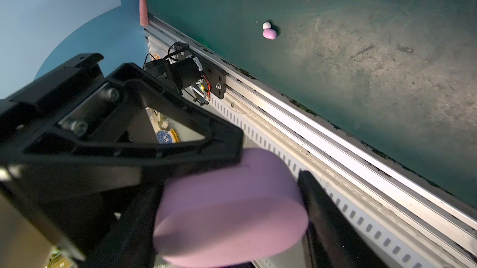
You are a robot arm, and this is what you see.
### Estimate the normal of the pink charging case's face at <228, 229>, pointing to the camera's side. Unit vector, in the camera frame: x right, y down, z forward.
(0.15, 0.65, -0.74)

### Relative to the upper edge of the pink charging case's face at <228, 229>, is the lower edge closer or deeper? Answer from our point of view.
Deeper

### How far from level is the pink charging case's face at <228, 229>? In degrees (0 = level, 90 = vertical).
53 degrees

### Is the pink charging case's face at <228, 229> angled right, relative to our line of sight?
Yes

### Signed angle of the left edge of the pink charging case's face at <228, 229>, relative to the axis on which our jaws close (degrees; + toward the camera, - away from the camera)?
5

